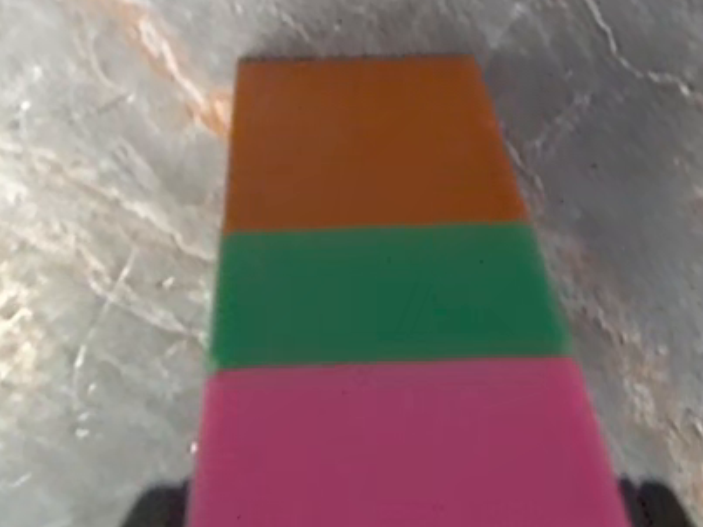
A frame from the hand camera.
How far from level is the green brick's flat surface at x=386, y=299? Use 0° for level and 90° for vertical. 88 deg
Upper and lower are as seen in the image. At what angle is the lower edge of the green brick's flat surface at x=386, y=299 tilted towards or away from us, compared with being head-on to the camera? 58 deg towards
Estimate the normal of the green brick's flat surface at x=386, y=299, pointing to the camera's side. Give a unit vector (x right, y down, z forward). [-0.02, -0.86, -0.51]
